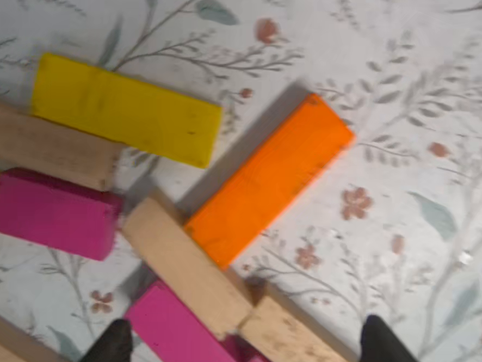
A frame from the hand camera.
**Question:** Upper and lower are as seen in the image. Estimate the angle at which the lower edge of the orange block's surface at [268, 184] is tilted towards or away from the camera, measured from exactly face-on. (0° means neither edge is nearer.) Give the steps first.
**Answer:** Normal (right, down, forward): x=-0.06, y=0.24, z=-0.97
Result: 15° away from the camera.

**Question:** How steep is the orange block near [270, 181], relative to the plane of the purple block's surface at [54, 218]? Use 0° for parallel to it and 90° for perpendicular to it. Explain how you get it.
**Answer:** Ends: lower [204, 252]; upper [334, 112]
Axis, upper to lower (right, down, forward): x=-0.69, y=0.69, z=0.22
Other normal: x=-0.07, y=0.23, z=-0.97
Result: 0°.

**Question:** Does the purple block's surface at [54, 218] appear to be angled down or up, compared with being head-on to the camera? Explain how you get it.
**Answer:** Normal (right, down, forward): x=-0.07, y=0.23, z=-0.97
Result: Down.

